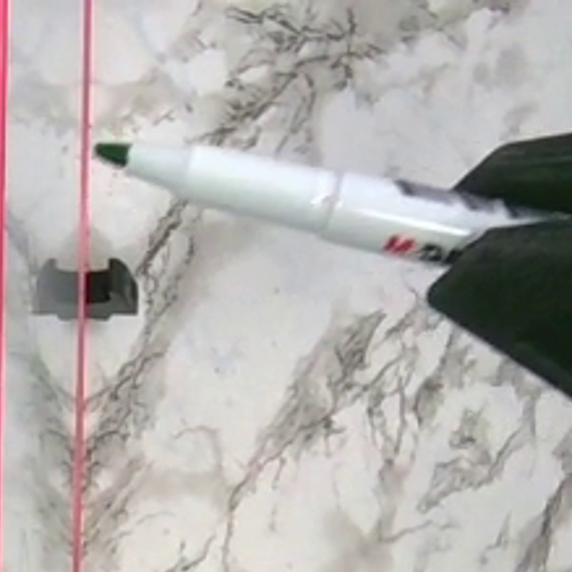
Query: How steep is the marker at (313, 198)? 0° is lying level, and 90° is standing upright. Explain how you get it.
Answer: Ends: right (548, 247); left (94, 152)
Axis, left to right (right, down, forward): x=0.97, y=0.24, z=0.06
Up: x=0.69, y=-0.19, z=-0.70
Result: 36°.
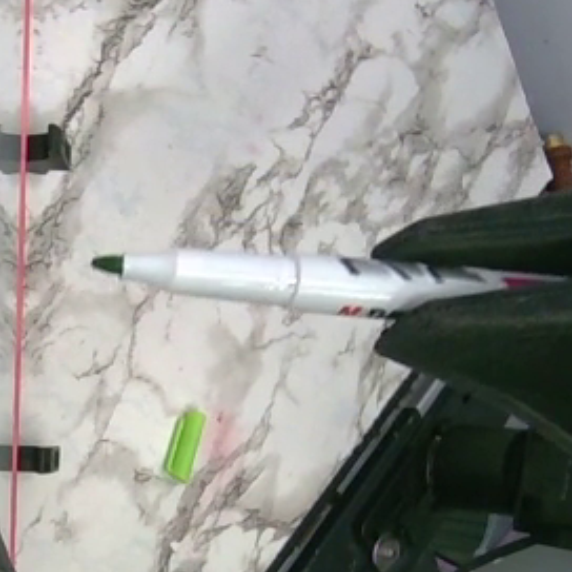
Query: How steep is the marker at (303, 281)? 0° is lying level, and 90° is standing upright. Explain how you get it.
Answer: Ends: left (92, 269); right (555, 295)
Axis, right to left (right, down, forward): x=-0.94, y=-0.08, z=-0.33
Up: x=0.78, y=-0.06, z=-0.63
Result: 31°.
